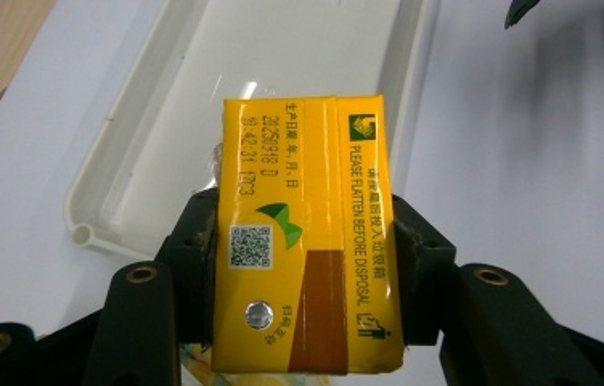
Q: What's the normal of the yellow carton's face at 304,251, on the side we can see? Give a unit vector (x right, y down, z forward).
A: x=0.07, y=-0.25, z=-0.97
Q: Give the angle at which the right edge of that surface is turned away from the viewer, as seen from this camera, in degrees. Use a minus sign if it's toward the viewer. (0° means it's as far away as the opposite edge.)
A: 5
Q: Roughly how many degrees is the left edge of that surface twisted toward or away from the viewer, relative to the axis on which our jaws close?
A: away by 2°
